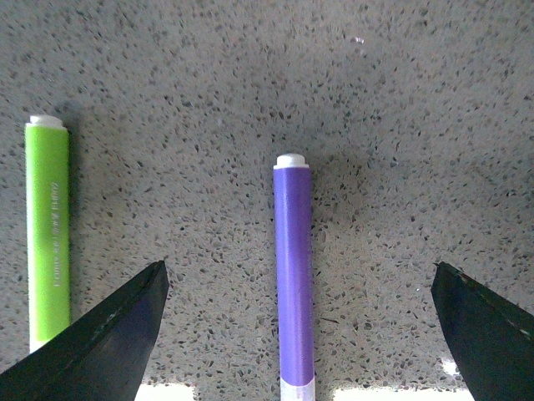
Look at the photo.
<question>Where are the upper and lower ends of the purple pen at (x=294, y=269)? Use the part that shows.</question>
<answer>(x=288, y=154) and (x=299, y=400)</answer>
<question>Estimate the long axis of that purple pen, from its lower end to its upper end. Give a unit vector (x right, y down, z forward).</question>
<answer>x=-0.05, y=-1.00, z=-0.04</answer>
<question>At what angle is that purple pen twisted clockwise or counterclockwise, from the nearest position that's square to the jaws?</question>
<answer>5° CCW</answer>
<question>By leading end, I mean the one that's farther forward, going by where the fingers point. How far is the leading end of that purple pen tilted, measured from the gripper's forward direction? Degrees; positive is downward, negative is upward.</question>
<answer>-63</answer>
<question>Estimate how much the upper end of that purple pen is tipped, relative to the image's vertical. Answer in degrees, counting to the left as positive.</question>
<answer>3</answer>
